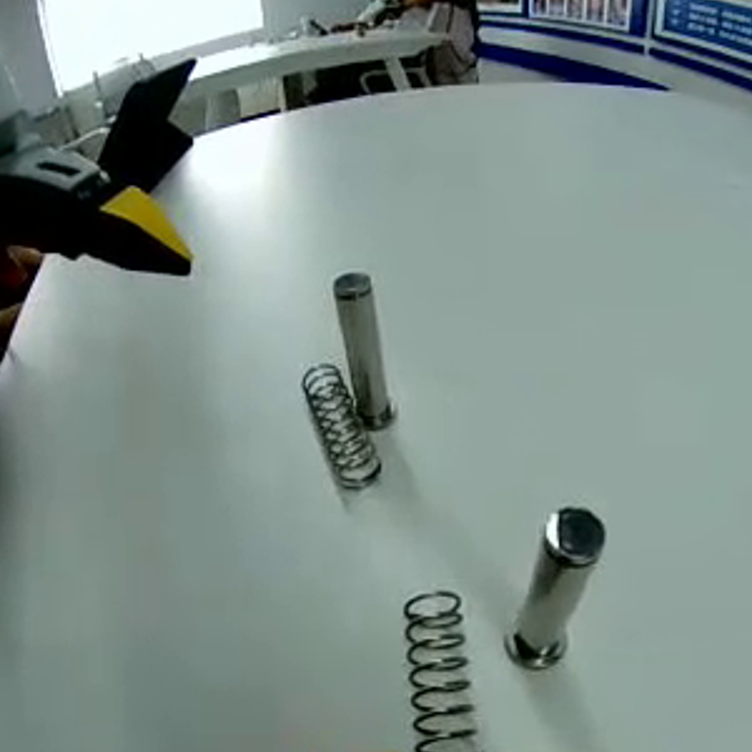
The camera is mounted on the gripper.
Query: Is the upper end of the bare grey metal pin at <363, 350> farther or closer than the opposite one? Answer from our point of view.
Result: Closer.
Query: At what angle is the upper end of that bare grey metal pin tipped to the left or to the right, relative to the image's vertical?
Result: 9 degrees left.
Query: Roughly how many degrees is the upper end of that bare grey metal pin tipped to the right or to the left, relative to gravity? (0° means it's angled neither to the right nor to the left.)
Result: 0 degrees.
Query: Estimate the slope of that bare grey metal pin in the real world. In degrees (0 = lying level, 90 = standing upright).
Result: 89 degrees.
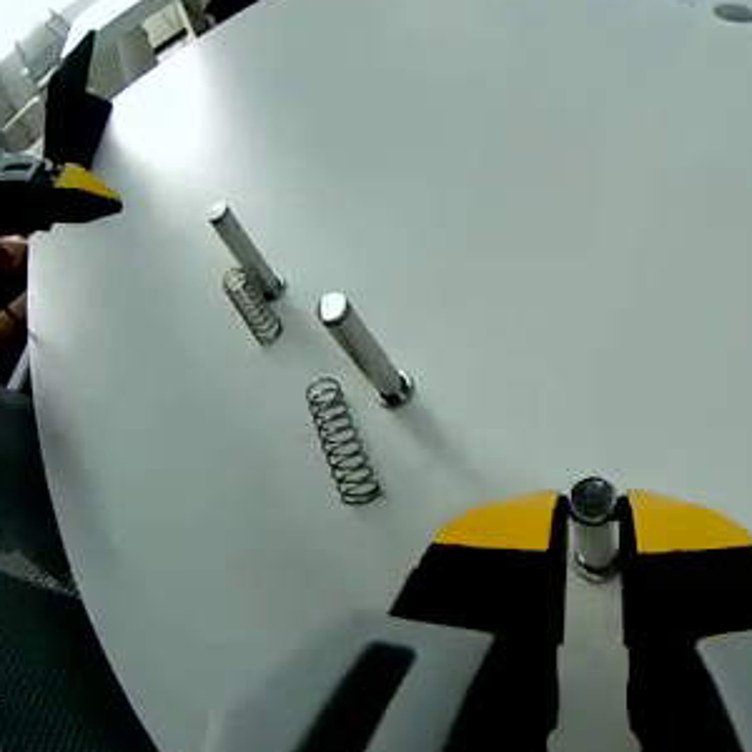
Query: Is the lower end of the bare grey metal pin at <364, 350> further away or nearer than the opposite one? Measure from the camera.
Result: Further away.
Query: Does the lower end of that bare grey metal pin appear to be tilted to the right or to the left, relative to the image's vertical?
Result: Right.
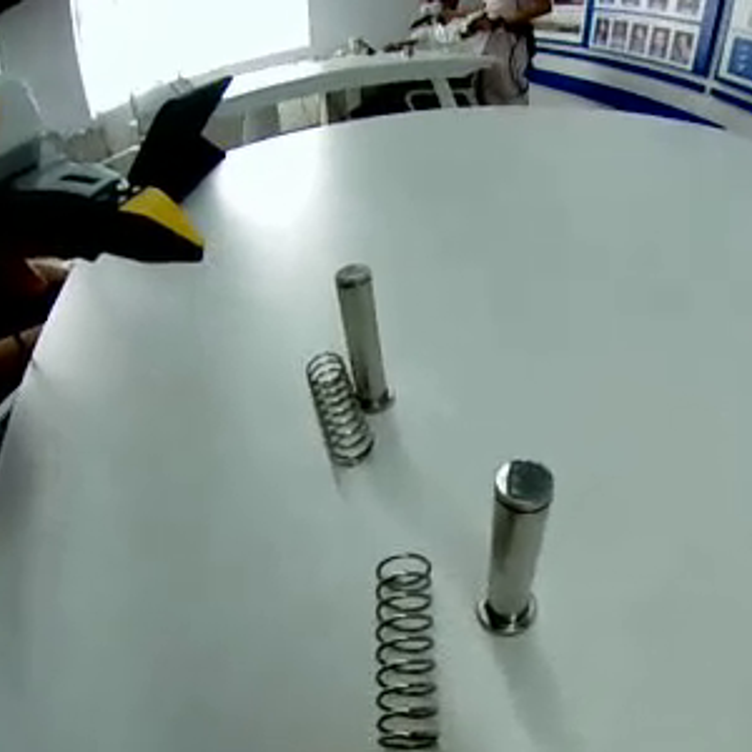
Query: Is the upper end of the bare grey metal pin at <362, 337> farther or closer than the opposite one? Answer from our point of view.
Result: Closer.
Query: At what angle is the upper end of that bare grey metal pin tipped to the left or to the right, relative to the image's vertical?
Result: 9 degrees left.
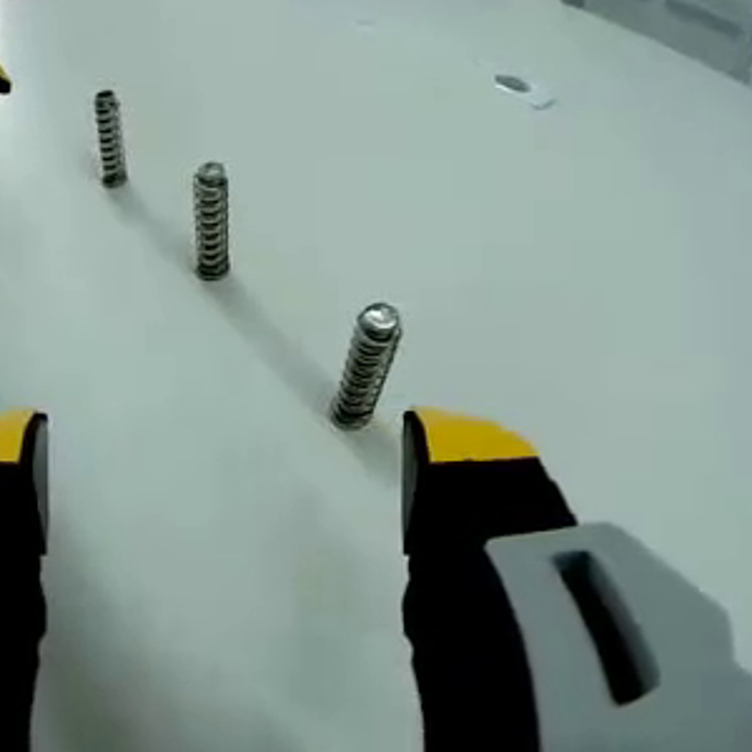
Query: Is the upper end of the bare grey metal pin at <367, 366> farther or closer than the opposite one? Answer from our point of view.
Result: Closer.
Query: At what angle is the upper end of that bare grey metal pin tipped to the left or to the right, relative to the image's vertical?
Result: 17 degrees right.
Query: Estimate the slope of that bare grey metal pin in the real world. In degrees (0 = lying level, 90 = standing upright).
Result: 89 degrees.
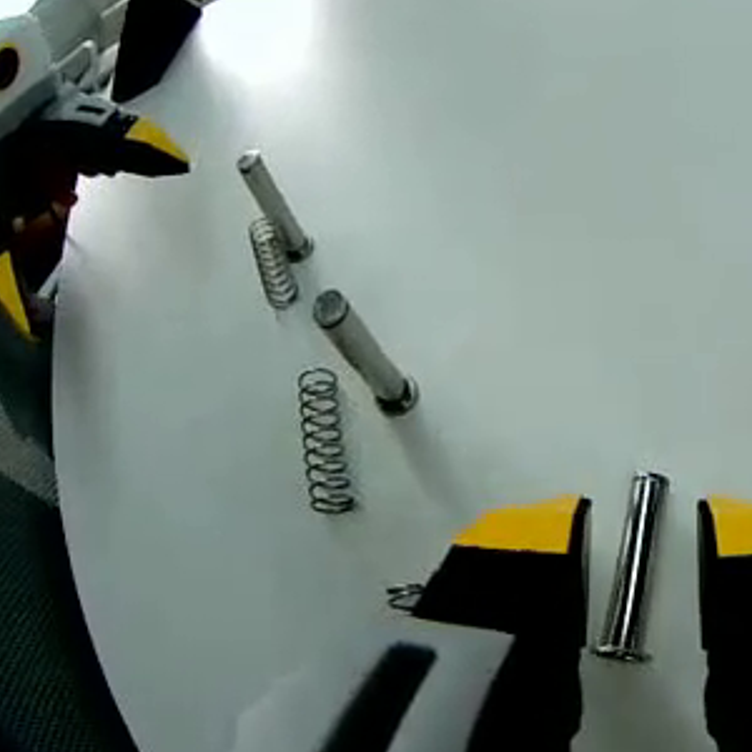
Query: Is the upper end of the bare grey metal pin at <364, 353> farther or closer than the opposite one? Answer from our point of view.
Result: Closer.
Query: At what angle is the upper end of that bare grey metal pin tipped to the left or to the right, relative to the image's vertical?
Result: 39 degrees left.
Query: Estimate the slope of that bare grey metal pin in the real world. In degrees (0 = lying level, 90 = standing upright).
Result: 89 degrees.
